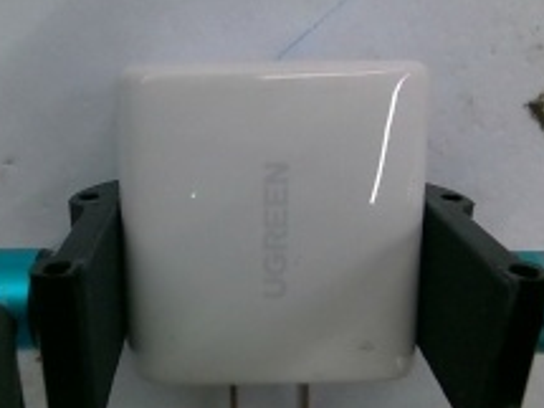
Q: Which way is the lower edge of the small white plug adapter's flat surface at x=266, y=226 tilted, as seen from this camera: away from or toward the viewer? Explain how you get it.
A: Normal (right, down, forward): x=0.08, y=0.16, z=-0.98
Result: Away.
